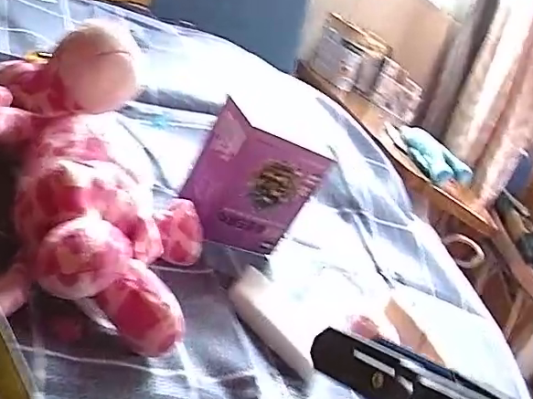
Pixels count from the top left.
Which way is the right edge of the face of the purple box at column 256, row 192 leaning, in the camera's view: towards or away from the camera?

Away.

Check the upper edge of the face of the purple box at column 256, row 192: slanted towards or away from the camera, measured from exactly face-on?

Towards.

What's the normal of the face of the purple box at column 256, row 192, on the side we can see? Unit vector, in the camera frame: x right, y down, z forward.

(0.39, 0.62, -0.68)

